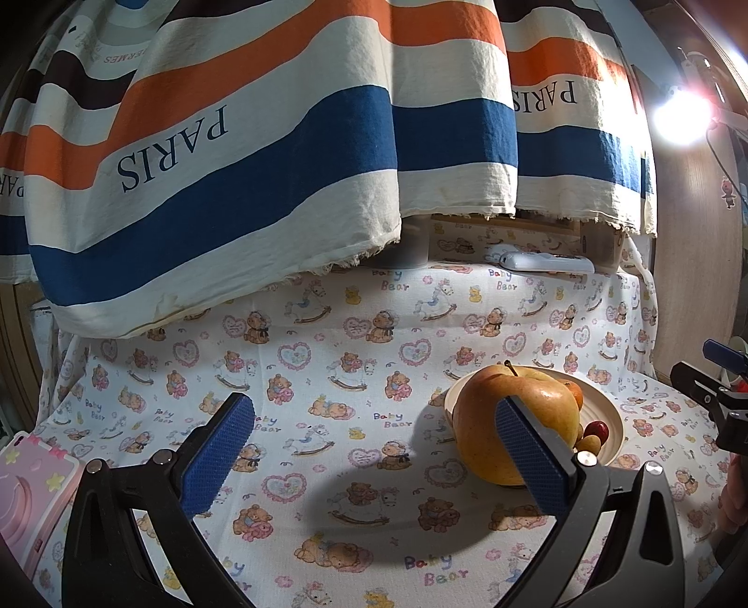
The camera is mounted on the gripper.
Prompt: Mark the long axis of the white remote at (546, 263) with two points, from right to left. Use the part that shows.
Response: (594, 266) and (498, 261)

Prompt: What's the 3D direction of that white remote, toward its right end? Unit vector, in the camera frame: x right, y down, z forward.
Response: x=1.00, y=-0.02, z=-0.04

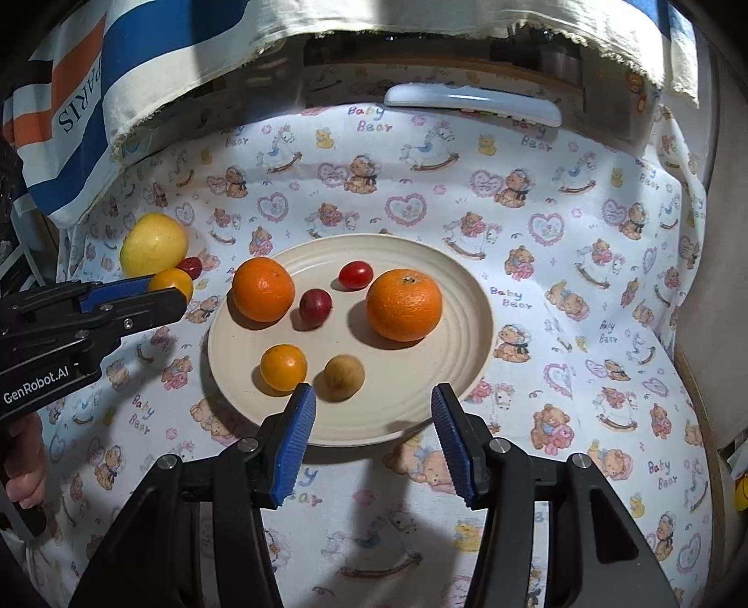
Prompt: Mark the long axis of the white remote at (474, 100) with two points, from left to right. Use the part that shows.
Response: (383, 95) and (562, 119)

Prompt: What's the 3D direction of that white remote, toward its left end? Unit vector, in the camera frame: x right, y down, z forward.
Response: x=-0.95, y=-0.18, z=0.26

